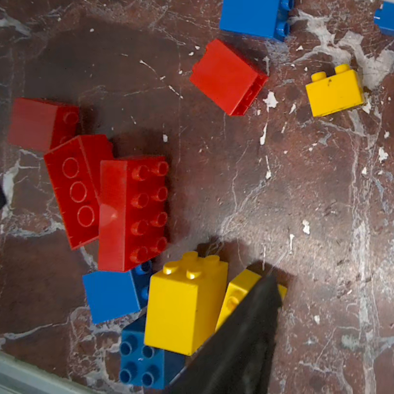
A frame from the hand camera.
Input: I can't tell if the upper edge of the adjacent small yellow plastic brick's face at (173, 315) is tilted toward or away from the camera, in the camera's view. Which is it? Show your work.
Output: Normal (right, down, forward): x=-0.58, y=0.17, z=-0.79
Result: toward the camera
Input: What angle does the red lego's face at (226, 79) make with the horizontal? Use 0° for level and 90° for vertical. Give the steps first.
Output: Normal (right, down, forward): x=-0.60, y=0.19, z=-0.77
Up: x=-0.59, y=0.19, z=-0.78
Result: 1 degree
